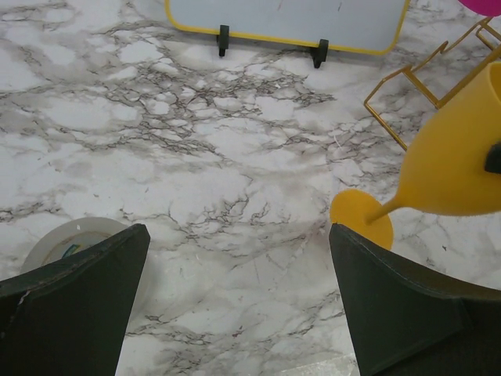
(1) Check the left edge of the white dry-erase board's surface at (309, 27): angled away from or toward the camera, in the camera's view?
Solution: Toward the camera
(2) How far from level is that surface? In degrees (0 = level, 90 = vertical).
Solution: 51°
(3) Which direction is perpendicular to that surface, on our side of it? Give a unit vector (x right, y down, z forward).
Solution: x=0.11, y=0.48, z=-0.87
